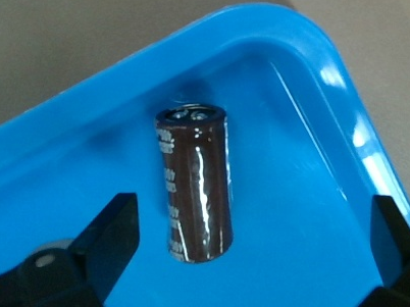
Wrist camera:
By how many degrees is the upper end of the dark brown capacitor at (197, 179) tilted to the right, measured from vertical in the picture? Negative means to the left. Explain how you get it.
Ends: upper (193, 104); lower (202, 261)
Result: -3

